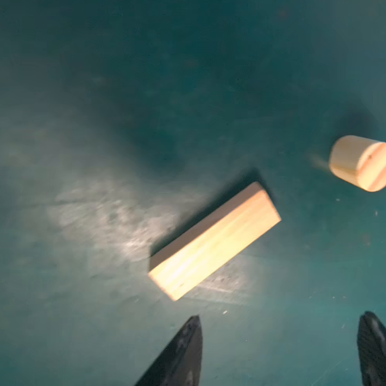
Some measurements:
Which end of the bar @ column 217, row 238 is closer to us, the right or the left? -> Right
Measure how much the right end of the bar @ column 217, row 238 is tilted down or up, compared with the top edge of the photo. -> 37 deg up
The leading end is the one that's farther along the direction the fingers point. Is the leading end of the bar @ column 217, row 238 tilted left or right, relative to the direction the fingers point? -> Right
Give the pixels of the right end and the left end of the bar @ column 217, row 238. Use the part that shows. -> column 270, row 197 and column 154, row 285
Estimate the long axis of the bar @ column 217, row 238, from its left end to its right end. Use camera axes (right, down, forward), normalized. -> [0.81, -0.56, -0.16]
